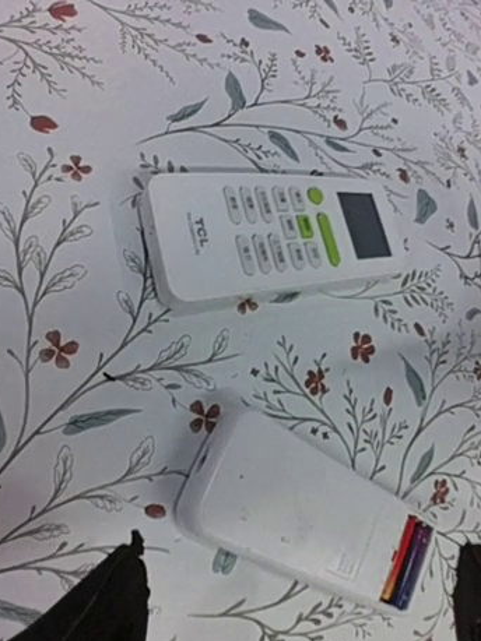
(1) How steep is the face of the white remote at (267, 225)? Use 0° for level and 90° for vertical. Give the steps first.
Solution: Normal (right, down, forward): x=0.47, y=-0.24, z=-0.85
Up: x=0.46, y=-0.24, z=-0.85
Result: 0 deg
